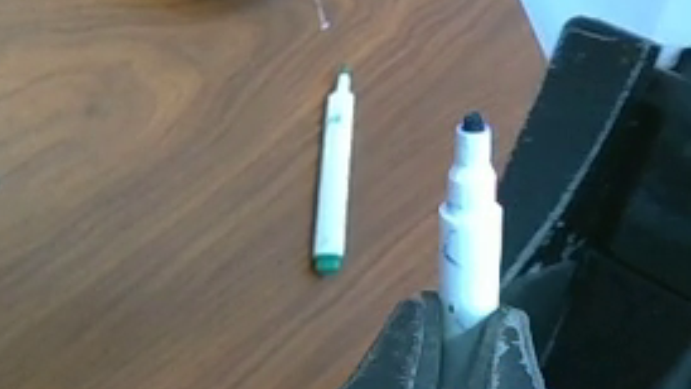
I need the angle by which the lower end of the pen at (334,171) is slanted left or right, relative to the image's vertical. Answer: 5 degrees left
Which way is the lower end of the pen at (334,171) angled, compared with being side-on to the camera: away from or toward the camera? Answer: toward the camera
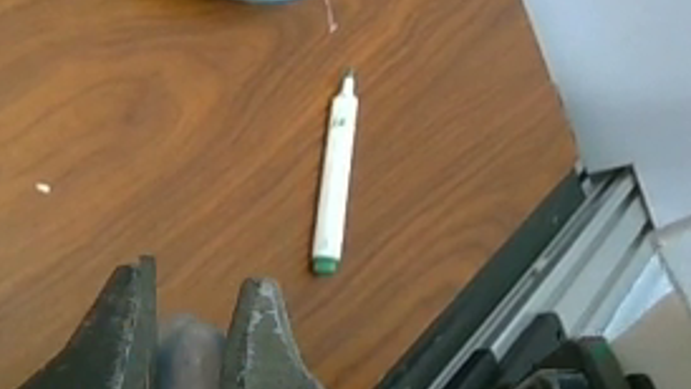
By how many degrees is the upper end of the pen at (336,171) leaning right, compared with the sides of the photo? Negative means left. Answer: 7
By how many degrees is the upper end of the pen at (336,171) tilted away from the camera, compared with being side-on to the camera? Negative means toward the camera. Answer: 26
